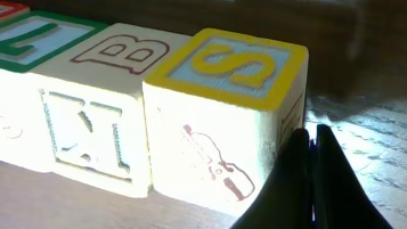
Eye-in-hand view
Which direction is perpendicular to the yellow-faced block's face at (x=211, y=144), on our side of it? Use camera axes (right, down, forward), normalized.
x=-0.46, y=0.52, z=-0.72
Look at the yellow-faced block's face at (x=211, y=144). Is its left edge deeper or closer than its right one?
deeper
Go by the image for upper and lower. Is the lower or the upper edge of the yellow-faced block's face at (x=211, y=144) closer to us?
the upper edge
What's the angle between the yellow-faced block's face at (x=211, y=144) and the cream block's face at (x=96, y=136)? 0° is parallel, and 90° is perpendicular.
2 degrees
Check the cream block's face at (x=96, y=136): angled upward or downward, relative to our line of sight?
downward
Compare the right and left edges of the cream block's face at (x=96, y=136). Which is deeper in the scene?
the left edge
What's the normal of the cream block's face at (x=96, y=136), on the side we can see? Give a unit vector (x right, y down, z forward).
x=-0.44, y=0.52, z=-0.73
